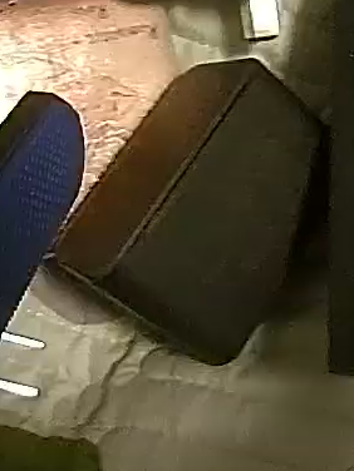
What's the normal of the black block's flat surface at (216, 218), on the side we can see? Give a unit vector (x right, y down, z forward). (0.40, 0.12, -0.91)
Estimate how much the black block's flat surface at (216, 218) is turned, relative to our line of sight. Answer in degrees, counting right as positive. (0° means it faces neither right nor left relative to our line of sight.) 27
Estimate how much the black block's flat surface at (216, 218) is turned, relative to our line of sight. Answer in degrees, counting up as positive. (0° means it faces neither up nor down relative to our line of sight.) -6
